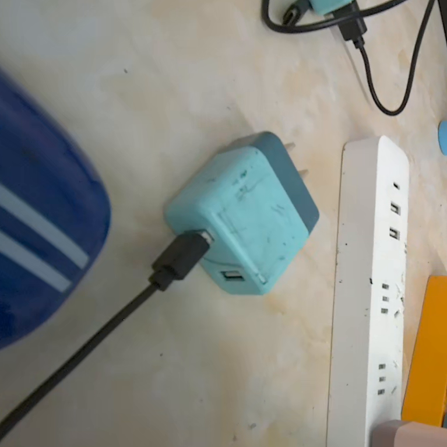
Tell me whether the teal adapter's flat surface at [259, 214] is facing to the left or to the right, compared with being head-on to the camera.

to the right

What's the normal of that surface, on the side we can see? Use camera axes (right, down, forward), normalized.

x=0.60, y=-0.09, z=-0.80

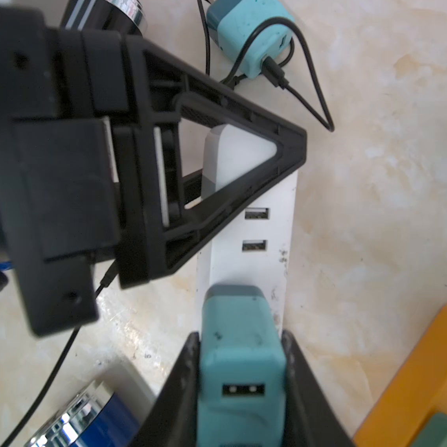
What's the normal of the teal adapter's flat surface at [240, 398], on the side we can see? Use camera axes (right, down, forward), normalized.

x=0.00, y=0.11, z=-0.99

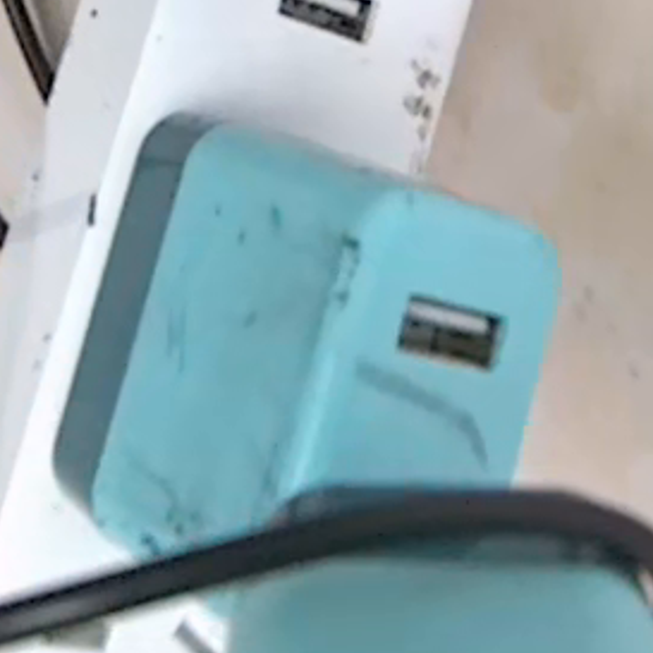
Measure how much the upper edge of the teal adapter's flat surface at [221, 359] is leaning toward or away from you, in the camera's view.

3 degrees away from me

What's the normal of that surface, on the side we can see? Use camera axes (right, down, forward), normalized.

x=-0.57, y=-0.05, z=-0.82

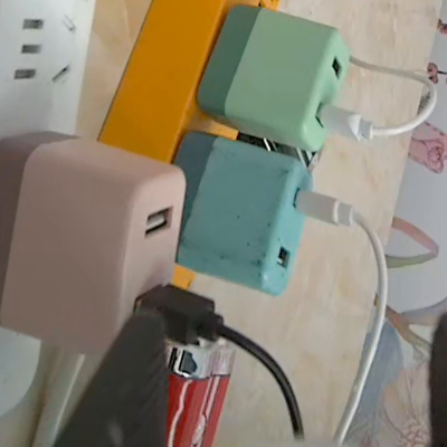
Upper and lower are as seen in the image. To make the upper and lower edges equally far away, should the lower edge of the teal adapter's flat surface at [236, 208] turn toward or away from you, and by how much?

turn it 12 degrees away from me

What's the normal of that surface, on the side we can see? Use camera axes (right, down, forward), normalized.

x=-0.33, y=-0.19, z=-0.92

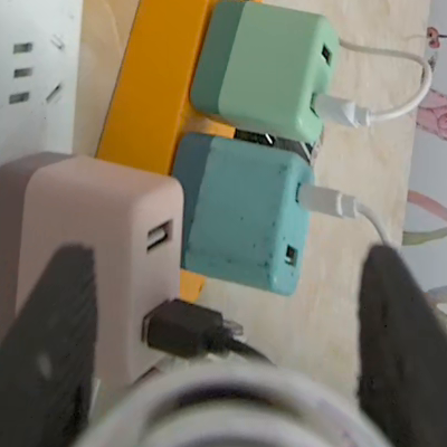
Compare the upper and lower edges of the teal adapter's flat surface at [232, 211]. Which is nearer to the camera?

the lower edge

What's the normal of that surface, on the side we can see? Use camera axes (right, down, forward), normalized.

x=-0.36, y=-0.13, z=-0.92

